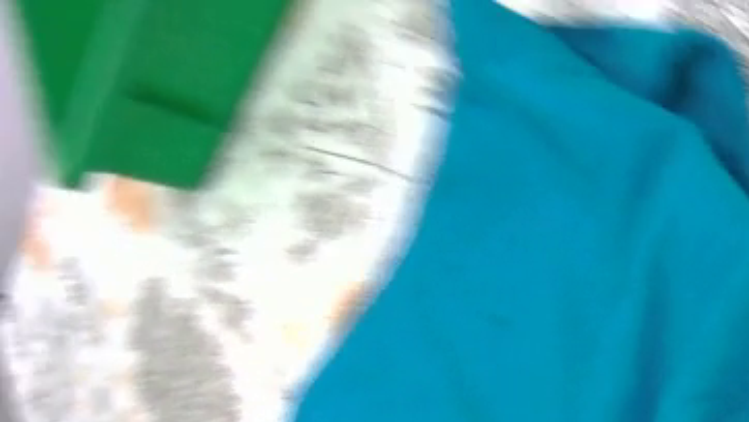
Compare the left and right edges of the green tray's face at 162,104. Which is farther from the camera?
right

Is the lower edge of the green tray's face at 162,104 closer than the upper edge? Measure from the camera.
no

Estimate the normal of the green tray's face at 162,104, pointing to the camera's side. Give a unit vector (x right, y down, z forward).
x=0.41, y=0.66, z=-0.63

